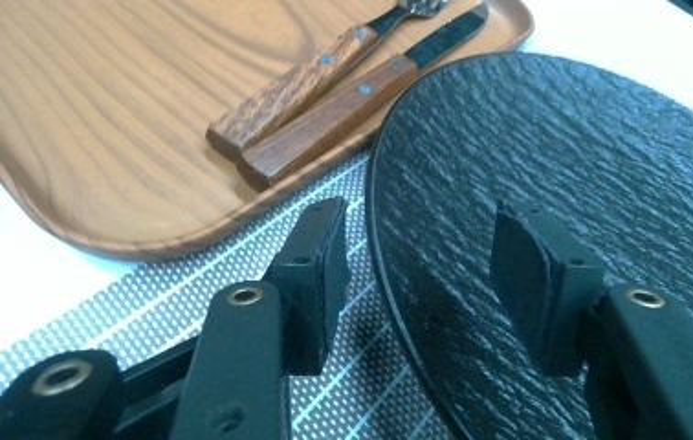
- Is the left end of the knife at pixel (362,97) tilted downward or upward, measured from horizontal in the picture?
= Downward
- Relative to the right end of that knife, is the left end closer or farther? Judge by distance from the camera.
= Closer
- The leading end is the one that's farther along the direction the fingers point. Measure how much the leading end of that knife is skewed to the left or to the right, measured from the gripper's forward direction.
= To the right by 35 deg
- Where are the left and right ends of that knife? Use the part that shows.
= (246,178) and (488,9)
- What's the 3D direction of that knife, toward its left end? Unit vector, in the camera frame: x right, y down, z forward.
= (-0.59, 0.59, -0.56)
